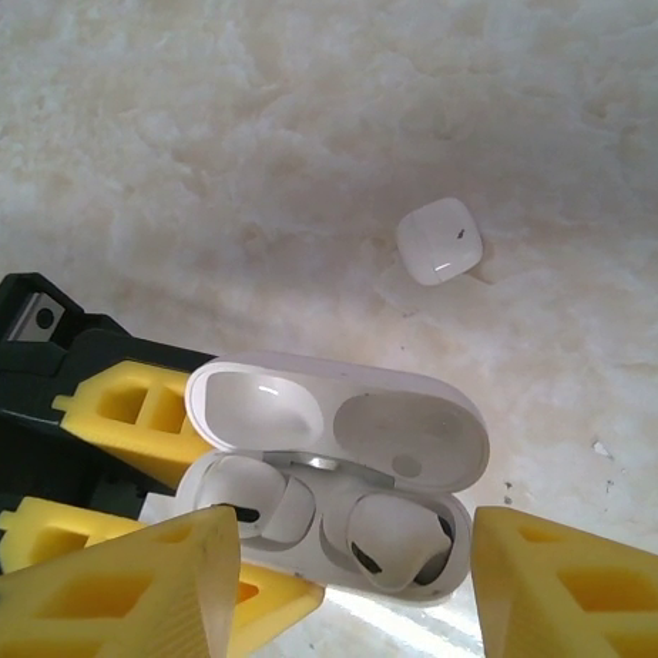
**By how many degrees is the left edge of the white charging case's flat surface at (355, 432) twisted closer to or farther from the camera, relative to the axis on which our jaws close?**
farther from the camera by 15°

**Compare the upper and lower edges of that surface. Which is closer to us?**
the upper edge

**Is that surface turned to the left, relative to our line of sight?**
yes

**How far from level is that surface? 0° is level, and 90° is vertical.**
29°

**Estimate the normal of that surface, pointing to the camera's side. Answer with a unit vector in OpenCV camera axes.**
(-0.30, 0.37, -0.88)

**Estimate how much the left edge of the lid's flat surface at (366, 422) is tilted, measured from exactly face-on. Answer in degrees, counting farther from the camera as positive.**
17

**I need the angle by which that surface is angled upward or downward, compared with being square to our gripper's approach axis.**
upward by 2°

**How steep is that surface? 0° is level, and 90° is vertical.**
31°

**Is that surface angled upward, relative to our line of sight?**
no

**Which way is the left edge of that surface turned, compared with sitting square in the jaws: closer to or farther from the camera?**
farther from the camera

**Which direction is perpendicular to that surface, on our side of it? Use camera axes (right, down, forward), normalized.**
(-0.30, 0.40, -0.87)

